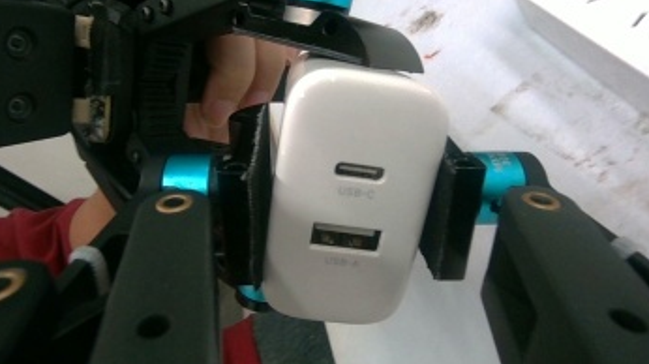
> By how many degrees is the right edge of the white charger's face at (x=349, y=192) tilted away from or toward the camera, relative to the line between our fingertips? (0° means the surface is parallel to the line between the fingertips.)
1 deg away from the camera.
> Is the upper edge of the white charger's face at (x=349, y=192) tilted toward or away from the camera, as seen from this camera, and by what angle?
22 deg toward the camera.
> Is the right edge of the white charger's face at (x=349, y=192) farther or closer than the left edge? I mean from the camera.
Farther.
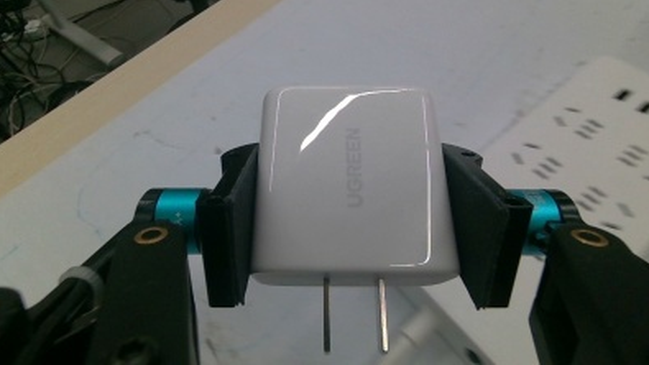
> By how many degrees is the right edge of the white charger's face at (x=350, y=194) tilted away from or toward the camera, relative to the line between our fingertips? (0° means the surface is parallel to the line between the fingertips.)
4 deg toward the camera.
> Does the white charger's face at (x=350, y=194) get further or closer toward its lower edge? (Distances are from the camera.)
Closer.
